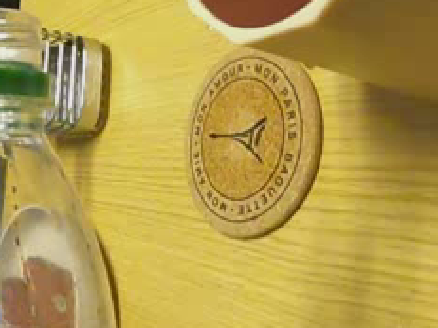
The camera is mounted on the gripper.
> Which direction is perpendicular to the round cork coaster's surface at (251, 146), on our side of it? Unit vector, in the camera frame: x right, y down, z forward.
(-0.76, -0.11, -0.64)
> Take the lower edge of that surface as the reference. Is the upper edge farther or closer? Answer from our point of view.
farther
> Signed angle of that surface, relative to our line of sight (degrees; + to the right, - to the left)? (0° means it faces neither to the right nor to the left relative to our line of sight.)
-47
